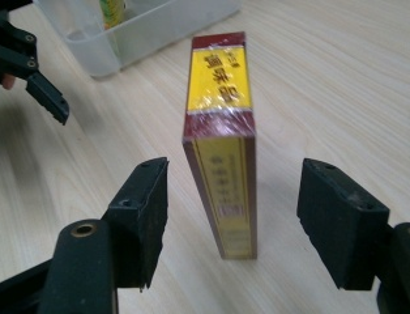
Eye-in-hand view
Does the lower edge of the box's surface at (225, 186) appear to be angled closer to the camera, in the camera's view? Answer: No.
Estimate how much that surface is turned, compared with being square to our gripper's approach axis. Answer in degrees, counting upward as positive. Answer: -33
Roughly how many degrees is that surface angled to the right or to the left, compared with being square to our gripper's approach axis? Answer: 2 degrees to the left.
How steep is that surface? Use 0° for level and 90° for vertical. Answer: 88 degrees.
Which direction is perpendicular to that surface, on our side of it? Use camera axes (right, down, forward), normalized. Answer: [-0.03, 0.78, -0.62]
